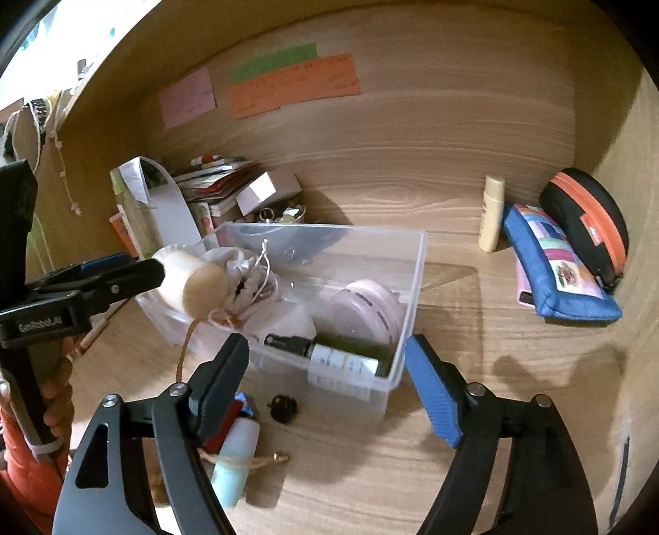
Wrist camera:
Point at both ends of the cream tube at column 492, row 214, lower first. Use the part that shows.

column 486, row 251 and column 496, row 177

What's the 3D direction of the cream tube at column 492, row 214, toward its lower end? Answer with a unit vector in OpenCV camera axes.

x=0.17, y=0.80, z=0.58

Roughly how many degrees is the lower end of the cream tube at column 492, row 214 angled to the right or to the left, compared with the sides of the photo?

left by 8°

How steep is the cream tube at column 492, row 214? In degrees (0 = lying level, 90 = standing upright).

89°

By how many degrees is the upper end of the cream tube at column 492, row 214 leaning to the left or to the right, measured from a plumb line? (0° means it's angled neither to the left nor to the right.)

0°

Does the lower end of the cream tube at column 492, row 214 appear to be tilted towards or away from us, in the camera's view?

away

